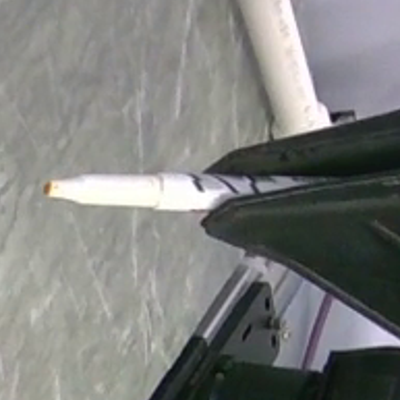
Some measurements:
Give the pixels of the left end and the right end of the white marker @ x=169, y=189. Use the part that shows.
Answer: x=44, y=191 and x=308, y=187
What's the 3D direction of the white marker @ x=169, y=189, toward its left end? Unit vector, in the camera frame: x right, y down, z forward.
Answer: (-0.94, -0.04, -0.33)
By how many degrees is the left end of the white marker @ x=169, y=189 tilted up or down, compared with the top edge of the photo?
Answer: down by 1 degree
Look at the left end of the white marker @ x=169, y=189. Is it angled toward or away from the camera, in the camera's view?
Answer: toward the camera
